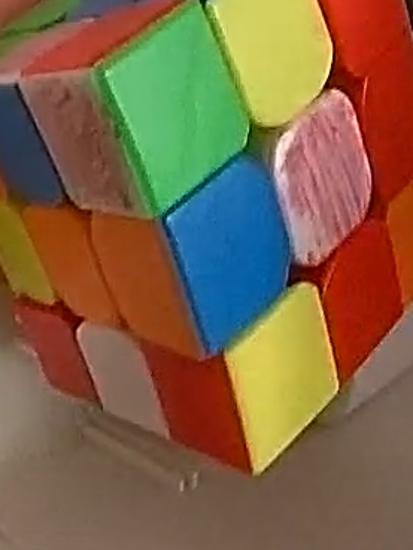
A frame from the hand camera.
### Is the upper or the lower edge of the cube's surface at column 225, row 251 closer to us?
the upper edge

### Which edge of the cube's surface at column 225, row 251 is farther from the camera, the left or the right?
the right edge

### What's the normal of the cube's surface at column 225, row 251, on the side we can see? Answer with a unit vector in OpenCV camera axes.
(0.62, 0.20, -0.76)

